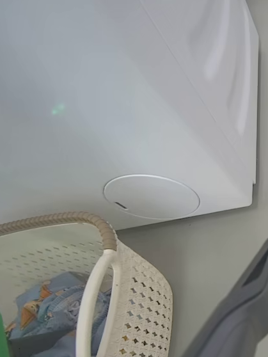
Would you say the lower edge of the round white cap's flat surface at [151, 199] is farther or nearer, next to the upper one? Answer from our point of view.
farther

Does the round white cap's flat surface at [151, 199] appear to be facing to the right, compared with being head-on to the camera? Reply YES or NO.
NO

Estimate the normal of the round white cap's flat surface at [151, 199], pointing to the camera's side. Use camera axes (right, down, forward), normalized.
(-0.19, 0.82, -0.53)

